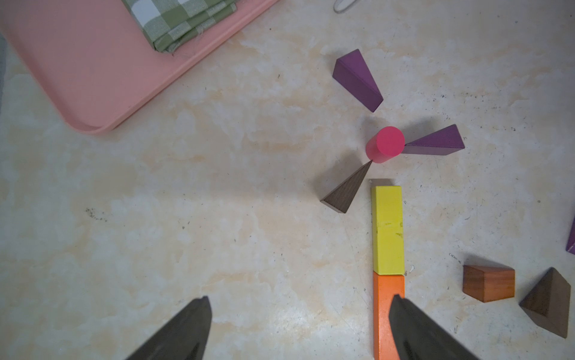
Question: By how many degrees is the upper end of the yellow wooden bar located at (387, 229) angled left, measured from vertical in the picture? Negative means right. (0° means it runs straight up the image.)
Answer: 3

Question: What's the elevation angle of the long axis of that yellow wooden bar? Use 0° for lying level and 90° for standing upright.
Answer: 0 degrees.

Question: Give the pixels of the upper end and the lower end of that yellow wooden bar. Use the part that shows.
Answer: (385, 185) and (390, 276)

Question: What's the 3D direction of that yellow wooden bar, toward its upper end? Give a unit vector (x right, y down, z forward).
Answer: (-0.03, -0.99, 0.12)

